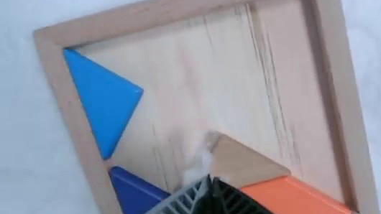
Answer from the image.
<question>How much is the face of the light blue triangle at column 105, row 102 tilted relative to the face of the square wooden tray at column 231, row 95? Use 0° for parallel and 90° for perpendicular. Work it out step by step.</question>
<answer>Normal (right, down, forward): x=-0.10, y=0.18, z=-0.98
Other normal: x=-0.11, y=0.18, z=-0.98
Result: 1°</answer>
